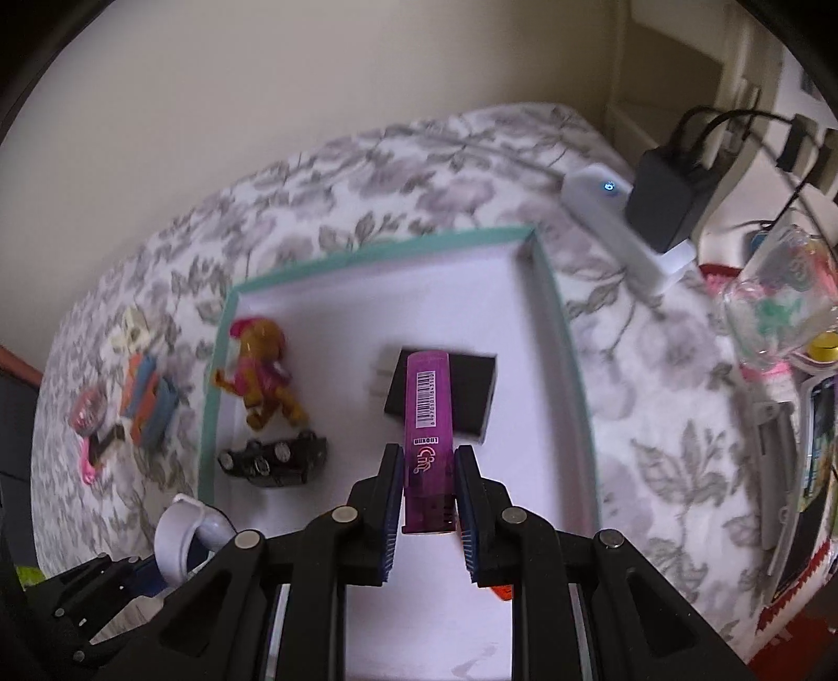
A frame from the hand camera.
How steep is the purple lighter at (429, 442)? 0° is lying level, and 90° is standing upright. 7 degrees
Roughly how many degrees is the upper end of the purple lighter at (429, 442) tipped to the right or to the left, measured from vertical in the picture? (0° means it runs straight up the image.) To the left by 3 degrees
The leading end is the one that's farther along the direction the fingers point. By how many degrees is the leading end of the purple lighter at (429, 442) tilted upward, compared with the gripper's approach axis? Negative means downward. 47
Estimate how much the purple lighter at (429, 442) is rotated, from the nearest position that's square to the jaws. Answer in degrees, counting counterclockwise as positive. 3
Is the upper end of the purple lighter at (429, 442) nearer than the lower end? Nope
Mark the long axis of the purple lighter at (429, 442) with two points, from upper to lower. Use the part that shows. (424, 350) and (433, 532)
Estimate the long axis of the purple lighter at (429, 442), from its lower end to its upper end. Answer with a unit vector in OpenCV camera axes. x=-0.03, y=-0.83, z=0.55
